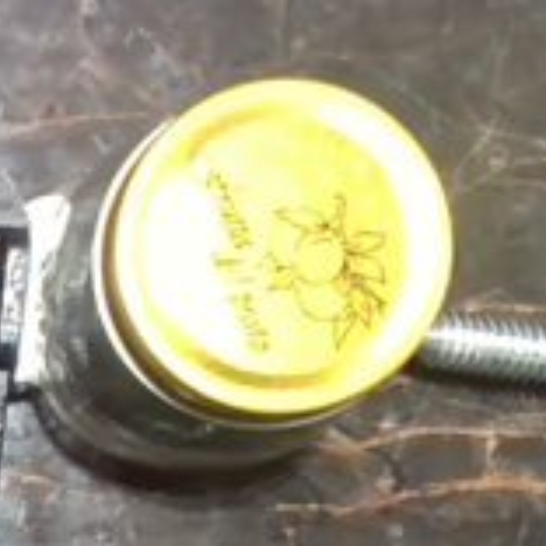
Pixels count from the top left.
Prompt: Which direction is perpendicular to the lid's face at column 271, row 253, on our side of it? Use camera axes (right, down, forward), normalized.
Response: (0.26, -0.19, -0.95)

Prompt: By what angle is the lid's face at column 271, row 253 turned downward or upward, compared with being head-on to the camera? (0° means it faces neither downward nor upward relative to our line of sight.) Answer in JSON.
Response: {"direction": "up", "degrees": 12}

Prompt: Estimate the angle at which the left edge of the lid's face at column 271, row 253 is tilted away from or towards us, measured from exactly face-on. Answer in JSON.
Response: {"direction": "towards", "degrees": 15}

